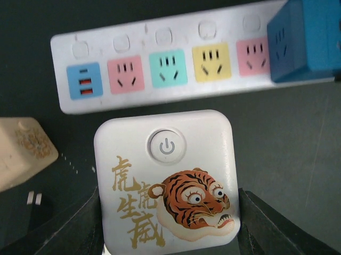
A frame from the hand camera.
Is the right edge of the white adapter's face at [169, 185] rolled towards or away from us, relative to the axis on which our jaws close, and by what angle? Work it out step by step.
Normal (right, down, forward): [0.05, -0.05, -1.00]
Line between the fingertips: [1.00, 0.00, -0.02]
Result: away by 4°
